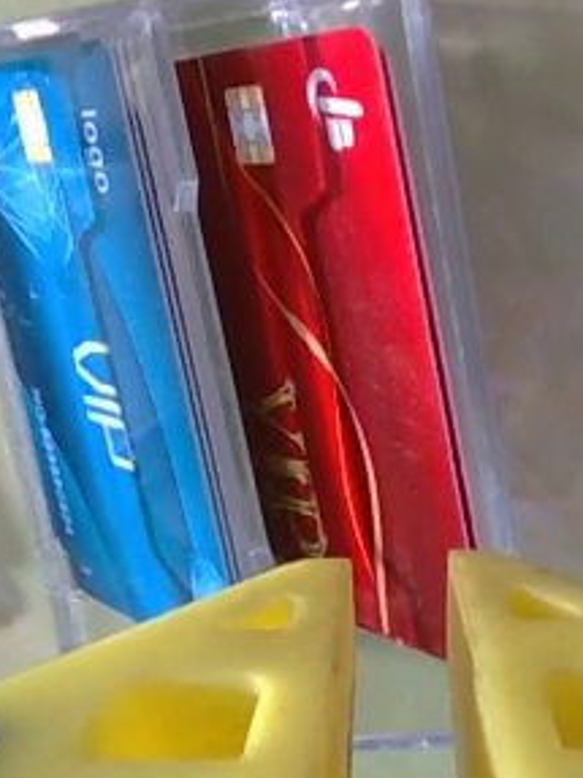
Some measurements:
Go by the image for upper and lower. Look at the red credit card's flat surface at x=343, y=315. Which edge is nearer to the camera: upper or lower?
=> Upper.
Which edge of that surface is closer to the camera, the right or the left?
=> Right.
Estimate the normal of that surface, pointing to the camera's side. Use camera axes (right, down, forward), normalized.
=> (-0.69, 0.36, -0.63)
